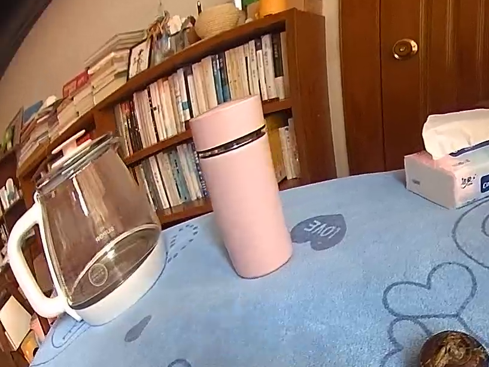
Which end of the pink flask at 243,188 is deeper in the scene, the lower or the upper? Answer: The lower end.
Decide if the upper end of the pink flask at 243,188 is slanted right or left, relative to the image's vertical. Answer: Left.
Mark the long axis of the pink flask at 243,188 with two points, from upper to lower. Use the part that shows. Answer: 226,102 and 267,273
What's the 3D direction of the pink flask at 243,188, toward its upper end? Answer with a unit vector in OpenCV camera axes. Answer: (-0.28, -0.92, -0.27)
